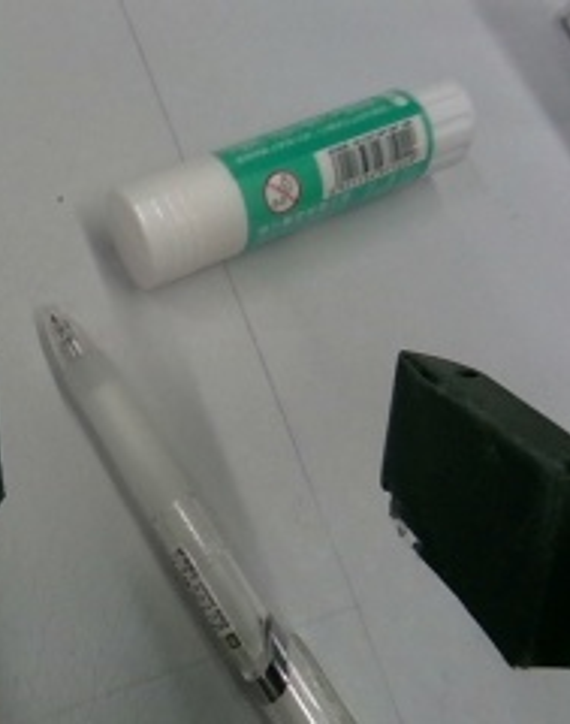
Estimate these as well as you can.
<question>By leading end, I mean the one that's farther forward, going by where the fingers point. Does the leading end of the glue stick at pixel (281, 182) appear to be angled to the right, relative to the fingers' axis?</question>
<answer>yes</answer>
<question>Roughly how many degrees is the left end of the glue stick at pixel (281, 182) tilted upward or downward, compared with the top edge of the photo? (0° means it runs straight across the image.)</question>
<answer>down by 22°</answer>
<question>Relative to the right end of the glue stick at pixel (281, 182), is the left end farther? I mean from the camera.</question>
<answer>no</answer>
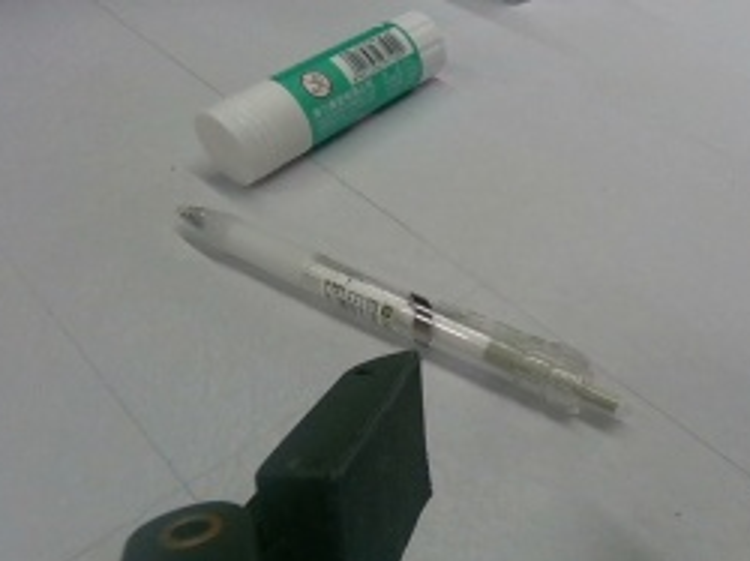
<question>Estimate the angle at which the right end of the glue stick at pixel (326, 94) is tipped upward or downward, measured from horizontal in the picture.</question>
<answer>up by 27°</answer>
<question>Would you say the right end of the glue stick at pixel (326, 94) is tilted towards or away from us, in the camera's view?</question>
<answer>away</answer>
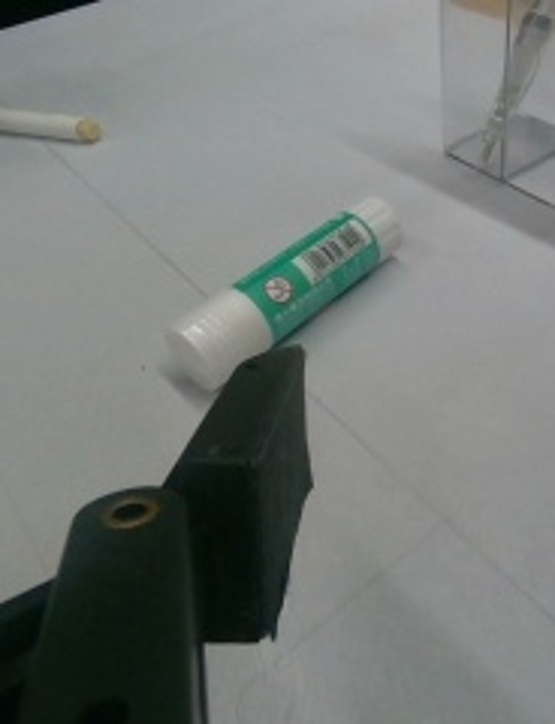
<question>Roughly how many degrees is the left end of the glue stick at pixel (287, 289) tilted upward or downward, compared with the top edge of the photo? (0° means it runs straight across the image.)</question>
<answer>down by 36°</answer>
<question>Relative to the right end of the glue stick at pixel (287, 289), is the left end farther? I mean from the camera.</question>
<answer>no</answer>
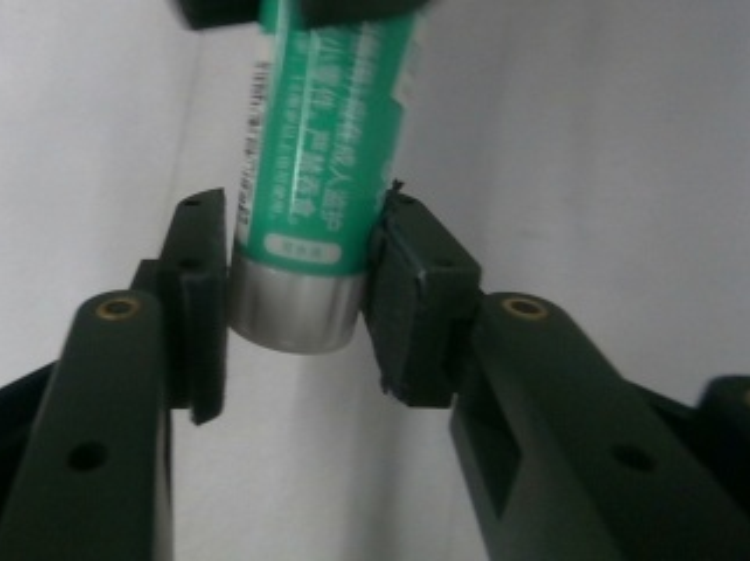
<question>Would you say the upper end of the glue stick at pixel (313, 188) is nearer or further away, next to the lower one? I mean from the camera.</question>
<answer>nearer</answer>
